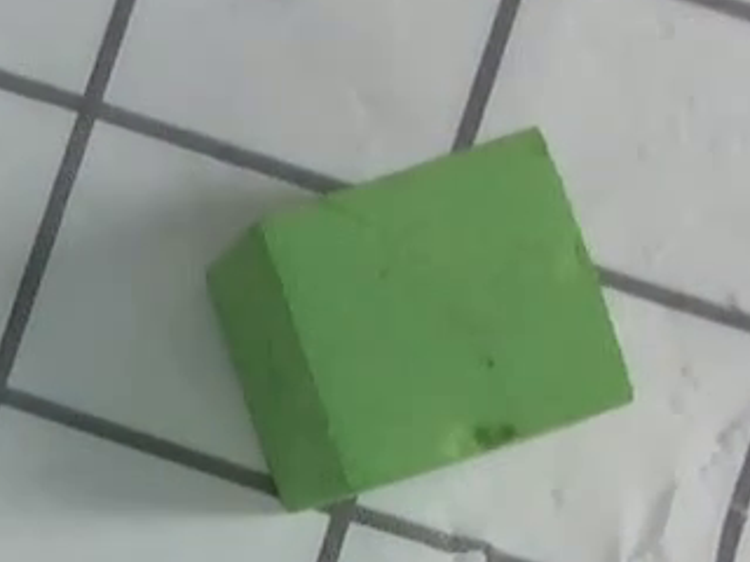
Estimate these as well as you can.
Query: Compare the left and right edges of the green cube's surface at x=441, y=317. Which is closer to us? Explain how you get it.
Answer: Normal (right, down, forward): [0.25, -0.19, -0.95]
Result: the left edge
